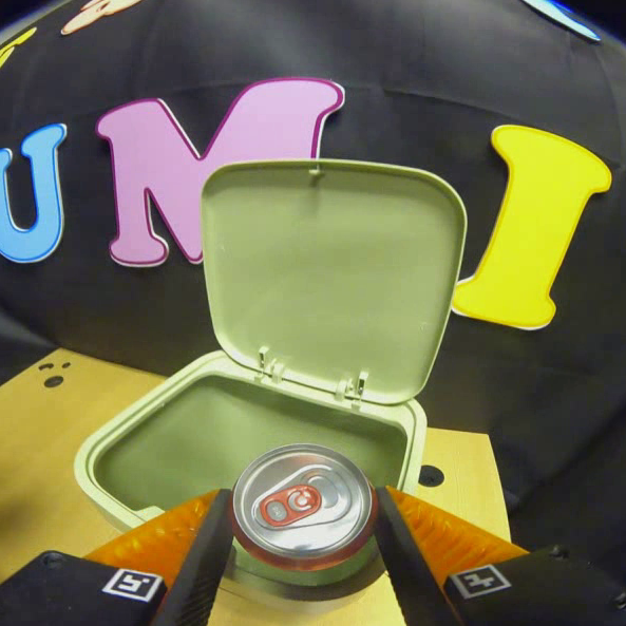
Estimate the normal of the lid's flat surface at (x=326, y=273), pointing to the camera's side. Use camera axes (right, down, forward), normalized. x=-0.39, y=0.42, z=-0.82
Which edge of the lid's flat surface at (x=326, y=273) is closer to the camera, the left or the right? right
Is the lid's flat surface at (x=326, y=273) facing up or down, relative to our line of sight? down
